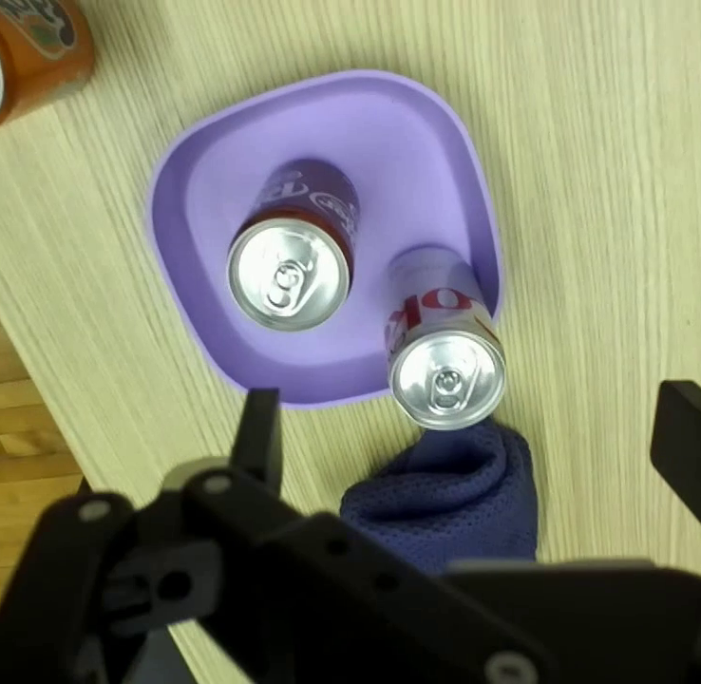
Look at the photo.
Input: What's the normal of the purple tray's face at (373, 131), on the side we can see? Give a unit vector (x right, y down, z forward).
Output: (-0.06, 0.45, -0.89)
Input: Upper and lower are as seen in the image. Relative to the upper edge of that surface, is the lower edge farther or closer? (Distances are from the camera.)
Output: Farther.
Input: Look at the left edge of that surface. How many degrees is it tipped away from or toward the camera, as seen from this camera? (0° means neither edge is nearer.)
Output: Away by 2°.
